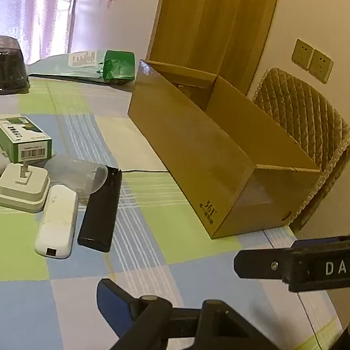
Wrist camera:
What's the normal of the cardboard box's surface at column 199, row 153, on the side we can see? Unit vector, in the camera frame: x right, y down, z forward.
[-0.81, 0.04, -0.58]
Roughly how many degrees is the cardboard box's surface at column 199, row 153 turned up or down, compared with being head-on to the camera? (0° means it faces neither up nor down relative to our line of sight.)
1 degree down
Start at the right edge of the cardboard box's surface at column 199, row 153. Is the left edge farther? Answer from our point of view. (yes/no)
Yes
